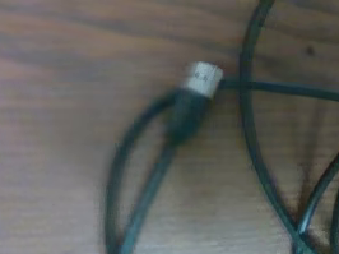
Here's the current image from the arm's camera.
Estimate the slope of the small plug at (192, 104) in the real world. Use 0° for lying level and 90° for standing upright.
4 degrees
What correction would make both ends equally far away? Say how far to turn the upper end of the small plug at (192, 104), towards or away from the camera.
Turn it towards the camera by 5 degrees
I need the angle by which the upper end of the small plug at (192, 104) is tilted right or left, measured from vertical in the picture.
Right by 24 degrees
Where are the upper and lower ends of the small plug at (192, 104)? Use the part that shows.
(210, 62) and (173, 145)
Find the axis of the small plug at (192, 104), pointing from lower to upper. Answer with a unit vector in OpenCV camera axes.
x=0.42, y=-0.91, z=0.02
